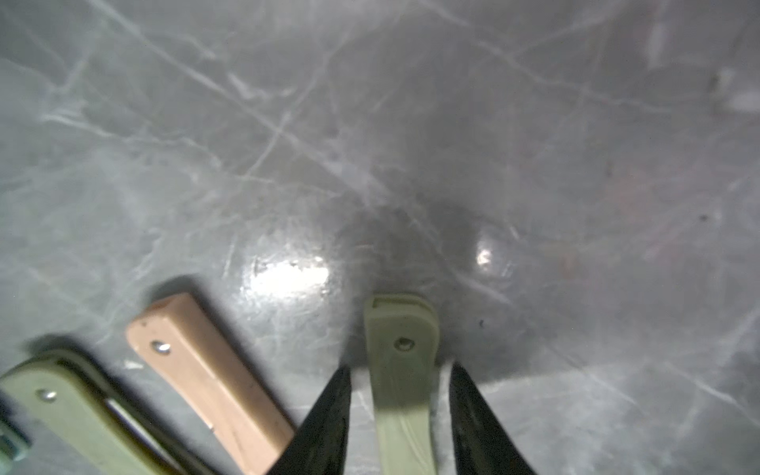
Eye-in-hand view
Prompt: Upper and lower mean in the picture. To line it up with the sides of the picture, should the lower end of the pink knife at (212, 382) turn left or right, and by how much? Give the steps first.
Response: Ends: lower (276, 461); upper (147, 302)
Result: turn it left by 39 degrees

